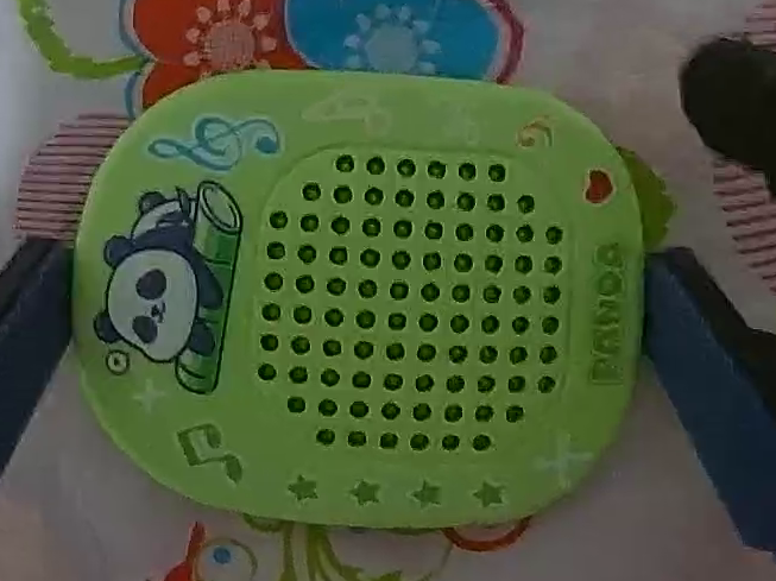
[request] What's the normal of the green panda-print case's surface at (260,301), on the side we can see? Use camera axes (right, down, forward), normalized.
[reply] (0.04, 0.02, -1.00)
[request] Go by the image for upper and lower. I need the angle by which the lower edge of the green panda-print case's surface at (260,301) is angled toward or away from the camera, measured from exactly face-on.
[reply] 2° away
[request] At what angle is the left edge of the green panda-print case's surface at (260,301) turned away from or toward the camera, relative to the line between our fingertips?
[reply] 1° away
